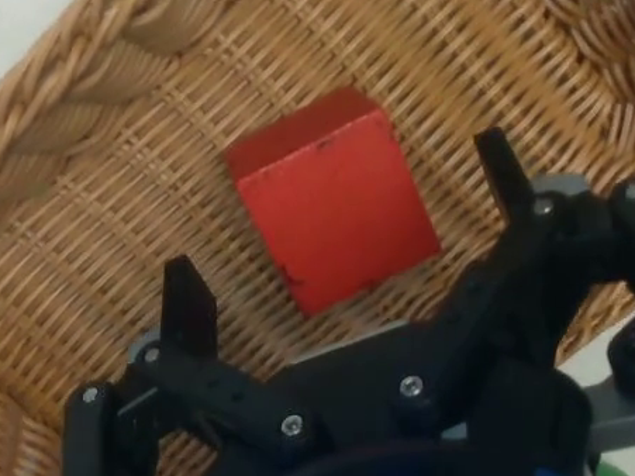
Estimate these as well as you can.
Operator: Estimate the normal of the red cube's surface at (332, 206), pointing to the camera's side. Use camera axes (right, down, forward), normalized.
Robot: x=0.16, y=0.30, z=-0.94
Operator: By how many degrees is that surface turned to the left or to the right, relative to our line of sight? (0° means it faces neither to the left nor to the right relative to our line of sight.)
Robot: 11 degrees to the right
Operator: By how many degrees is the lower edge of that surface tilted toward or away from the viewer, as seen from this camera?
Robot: 16 degrees away from the viewer
